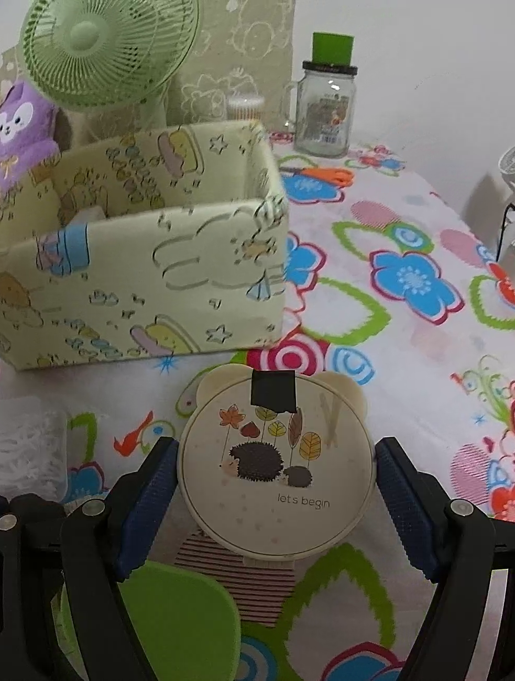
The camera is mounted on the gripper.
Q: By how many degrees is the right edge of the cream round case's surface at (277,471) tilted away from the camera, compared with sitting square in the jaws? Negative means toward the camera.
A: 0
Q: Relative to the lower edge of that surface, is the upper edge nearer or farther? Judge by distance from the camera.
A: farther
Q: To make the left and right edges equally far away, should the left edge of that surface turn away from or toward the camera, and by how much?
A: 0 deg
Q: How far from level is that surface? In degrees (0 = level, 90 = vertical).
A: 2 deg
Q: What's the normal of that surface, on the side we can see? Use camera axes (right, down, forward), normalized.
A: [-0.04, -0.58, -0.81]
